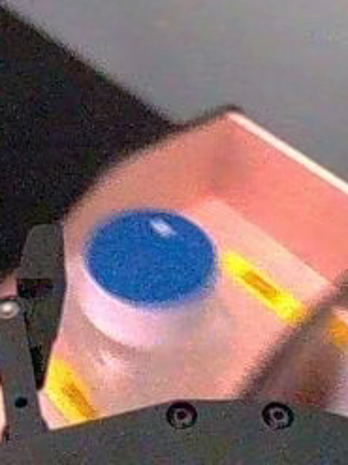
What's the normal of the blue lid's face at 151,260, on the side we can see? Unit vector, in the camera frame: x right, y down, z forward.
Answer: [0.07, -0.75, -0.65]
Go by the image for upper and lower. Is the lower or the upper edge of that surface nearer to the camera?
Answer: lower
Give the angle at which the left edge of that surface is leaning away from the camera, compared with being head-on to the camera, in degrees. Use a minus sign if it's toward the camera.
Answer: -5
